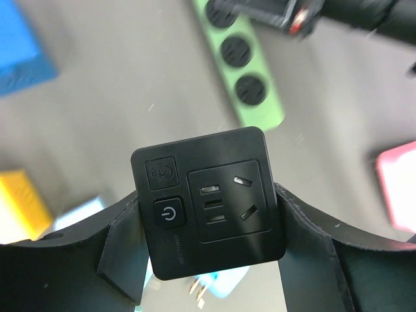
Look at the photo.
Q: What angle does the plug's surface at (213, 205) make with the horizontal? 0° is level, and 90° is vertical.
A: 18 degrees
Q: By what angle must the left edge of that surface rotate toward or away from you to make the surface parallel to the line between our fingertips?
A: turn it away from me by 2 degrees
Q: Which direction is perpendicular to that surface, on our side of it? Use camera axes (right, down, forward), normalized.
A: (0.00, -0.06, -1.00)
